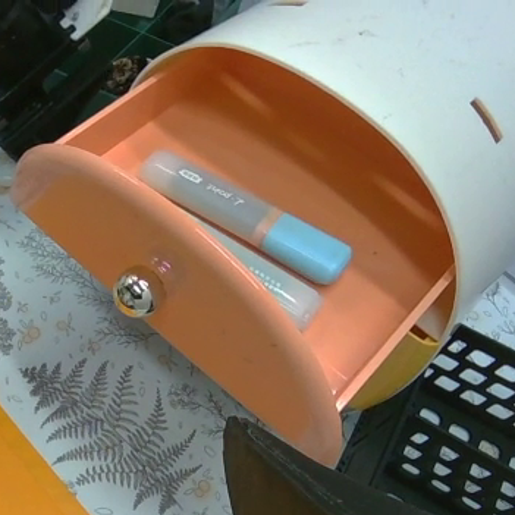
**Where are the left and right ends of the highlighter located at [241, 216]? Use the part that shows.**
[144, 162] and [342, 272]

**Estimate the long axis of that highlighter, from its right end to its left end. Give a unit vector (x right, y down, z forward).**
x=-0.83, y=-0.50, z=0.23

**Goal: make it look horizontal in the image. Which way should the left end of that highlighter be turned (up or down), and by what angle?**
turn it down by 29°

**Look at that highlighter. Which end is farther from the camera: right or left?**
left

